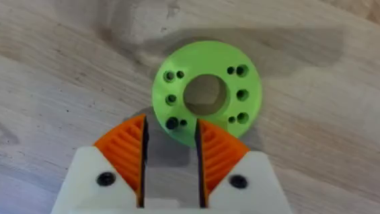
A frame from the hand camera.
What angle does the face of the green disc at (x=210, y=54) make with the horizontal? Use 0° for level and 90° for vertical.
1 degree.
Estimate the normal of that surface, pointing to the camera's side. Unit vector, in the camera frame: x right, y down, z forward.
[0.02, 0.12, -0.99]
